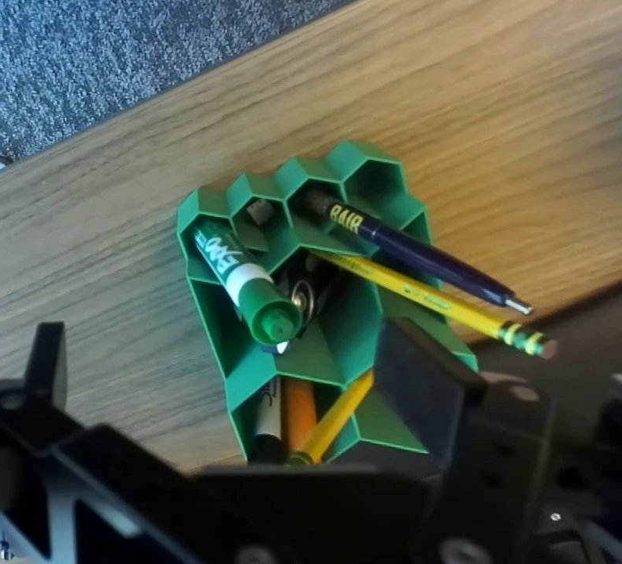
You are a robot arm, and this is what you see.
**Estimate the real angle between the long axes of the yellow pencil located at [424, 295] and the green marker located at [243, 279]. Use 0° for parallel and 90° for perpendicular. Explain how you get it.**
Ends: right [554, 352]; left [315, 247]
Axis, left to right (right, down, forward): [0.62, 0.35, -0.70]
Other ends: upper [201, 219]; lower [287, 341]
Other axis, lower to upper: [-0.40, -0.45, 0.80]
Result: 15 degrees

